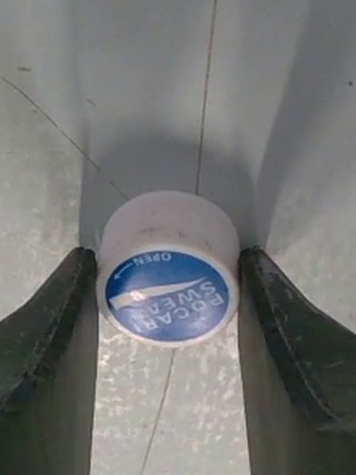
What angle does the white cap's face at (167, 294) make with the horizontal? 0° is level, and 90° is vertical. 5 degrees
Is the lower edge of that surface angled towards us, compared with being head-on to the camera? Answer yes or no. no
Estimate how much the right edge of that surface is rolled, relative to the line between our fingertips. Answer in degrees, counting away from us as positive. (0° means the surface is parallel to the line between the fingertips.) 0
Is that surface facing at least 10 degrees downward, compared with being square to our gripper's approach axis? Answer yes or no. no
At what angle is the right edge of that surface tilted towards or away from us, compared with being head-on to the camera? towards by 1 degree
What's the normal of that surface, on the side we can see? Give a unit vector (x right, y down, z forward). x=-0.01, y=0.56, z=-0.83
